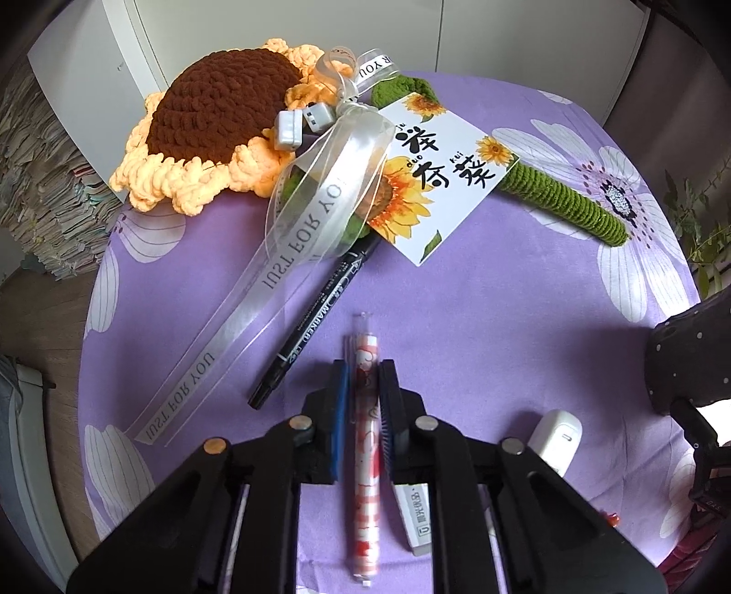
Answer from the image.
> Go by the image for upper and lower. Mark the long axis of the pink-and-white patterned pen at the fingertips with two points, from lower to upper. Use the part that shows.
(368, 586) and (365, 314)
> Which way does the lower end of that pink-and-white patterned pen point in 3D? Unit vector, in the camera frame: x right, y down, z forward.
x=0.01, y=0.93, z=-0.37
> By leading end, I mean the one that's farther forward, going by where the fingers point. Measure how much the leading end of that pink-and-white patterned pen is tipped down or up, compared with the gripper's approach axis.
54 degrees up.
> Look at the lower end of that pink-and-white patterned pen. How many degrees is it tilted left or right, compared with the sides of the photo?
1 degree right.
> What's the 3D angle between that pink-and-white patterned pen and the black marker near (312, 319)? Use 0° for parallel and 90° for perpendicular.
32 degrees.
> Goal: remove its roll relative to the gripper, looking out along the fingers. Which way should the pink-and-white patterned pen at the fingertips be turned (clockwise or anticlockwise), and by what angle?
Turn it 1 degree clockwise.
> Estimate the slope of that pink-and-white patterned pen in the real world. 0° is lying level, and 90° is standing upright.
1 degree.
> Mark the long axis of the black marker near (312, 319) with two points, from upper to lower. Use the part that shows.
(373, 231) and (253, 408)
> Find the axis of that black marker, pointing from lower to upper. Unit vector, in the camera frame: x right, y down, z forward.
x=0.52, y=-0.80, z=0.30
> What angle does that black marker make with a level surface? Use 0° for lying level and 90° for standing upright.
1 degree.
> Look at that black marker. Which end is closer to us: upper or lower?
The lower end.
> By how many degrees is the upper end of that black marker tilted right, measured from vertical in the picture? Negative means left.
34
